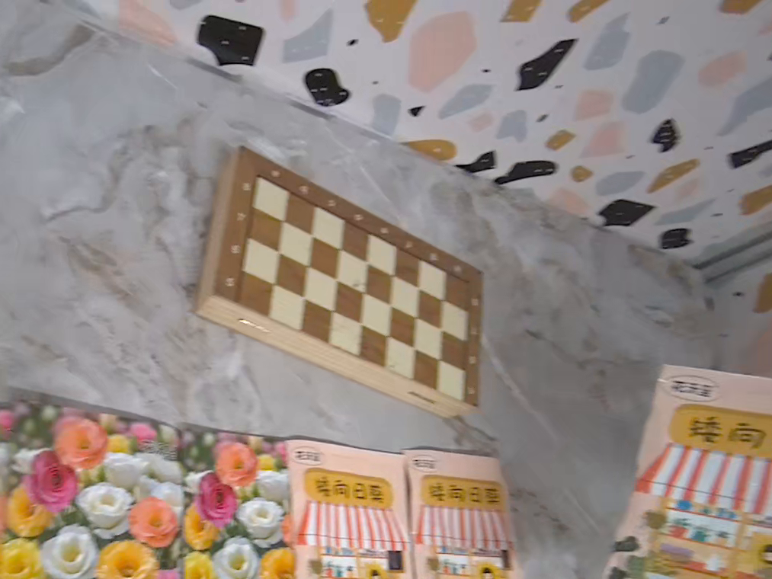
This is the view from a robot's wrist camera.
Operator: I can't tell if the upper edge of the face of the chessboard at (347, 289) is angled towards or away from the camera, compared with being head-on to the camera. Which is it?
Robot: Away from the camera
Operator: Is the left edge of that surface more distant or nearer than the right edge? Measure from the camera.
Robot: Nearer
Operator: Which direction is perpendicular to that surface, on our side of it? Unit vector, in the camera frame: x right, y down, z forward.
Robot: (0.68, -0.42, -0.60)
